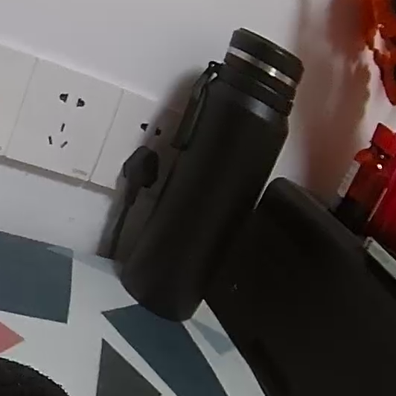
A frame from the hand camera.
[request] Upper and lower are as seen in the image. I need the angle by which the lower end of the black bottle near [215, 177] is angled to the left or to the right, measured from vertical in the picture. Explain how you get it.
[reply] Ends: lower [150, 310]; upper [265, 39]
Result: 23° left
